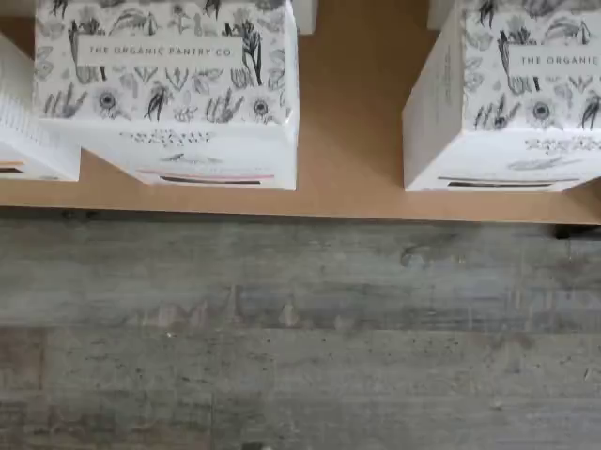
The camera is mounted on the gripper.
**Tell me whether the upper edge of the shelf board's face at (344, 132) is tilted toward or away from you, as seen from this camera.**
away

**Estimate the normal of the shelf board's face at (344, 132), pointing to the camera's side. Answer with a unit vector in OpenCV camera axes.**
(-0.02, -0.09, -1.00)

